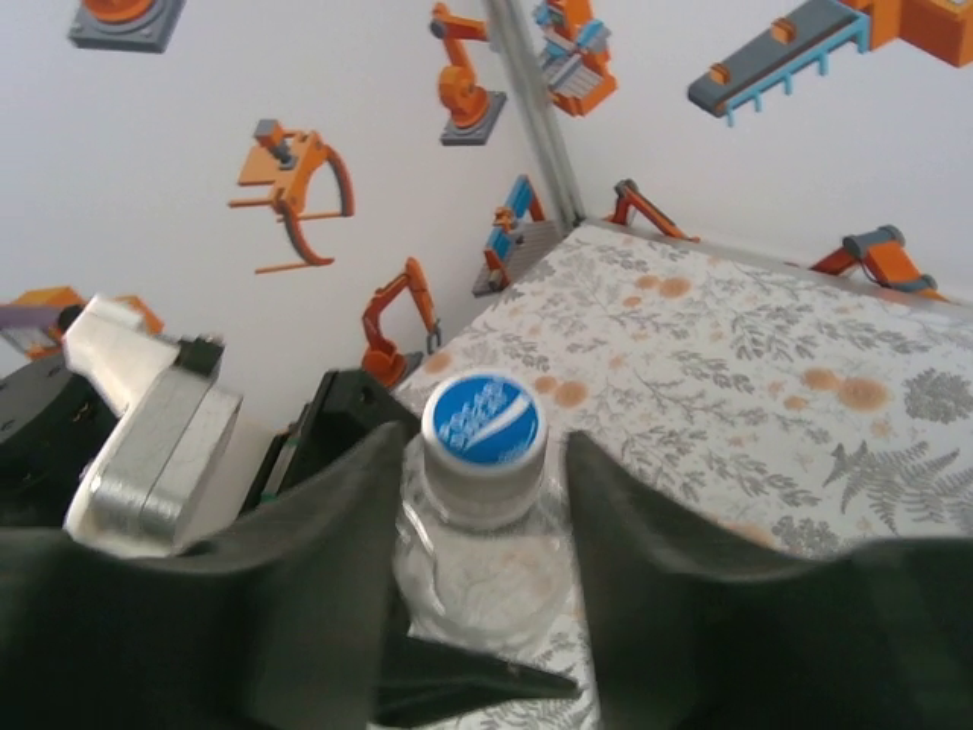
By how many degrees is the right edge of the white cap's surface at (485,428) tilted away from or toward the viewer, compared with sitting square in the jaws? away by 2 degrees
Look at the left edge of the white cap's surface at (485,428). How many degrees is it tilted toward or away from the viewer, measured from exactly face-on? toward by 1 degree
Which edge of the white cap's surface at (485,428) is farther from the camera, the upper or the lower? upper
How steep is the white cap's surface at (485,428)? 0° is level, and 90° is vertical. 27 degrees
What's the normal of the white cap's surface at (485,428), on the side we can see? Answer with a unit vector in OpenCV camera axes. (0.02, -0.54, -0.84)
